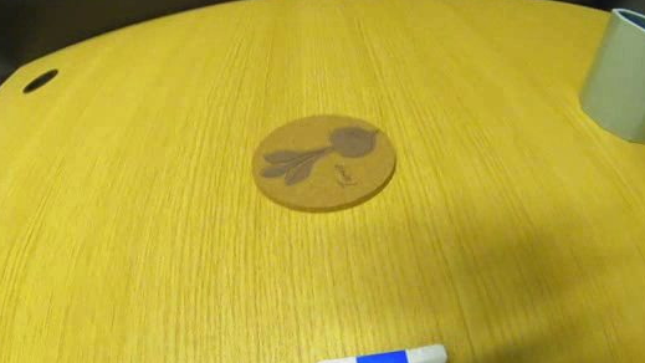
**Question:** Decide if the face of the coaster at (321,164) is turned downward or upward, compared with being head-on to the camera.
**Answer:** up

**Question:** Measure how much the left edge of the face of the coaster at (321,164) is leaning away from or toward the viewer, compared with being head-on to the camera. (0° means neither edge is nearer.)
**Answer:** 6° away

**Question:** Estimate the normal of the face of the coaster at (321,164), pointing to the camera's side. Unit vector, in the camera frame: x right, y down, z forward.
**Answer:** [-0.07, -0.68, -0.73]

